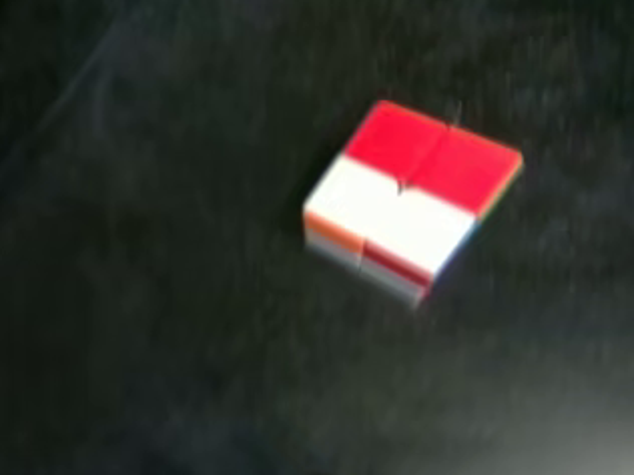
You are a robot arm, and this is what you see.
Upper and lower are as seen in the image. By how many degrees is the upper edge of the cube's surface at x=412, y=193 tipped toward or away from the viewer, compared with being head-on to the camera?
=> 20° away from the viewer
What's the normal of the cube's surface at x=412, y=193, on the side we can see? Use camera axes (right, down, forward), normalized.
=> (-0.02, -0.29, -0.96)
